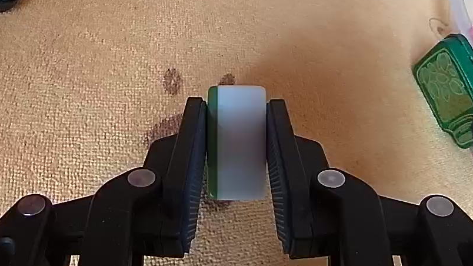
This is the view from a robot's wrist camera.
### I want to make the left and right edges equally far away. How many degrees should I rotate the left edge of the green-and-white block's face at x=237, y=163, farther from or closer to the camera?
turn it farther from the camera by 3 degrees

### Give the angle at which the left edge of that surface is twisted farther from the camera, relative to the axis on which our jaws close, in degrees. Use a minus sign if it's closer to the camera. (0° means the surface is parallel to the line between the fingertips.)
-2

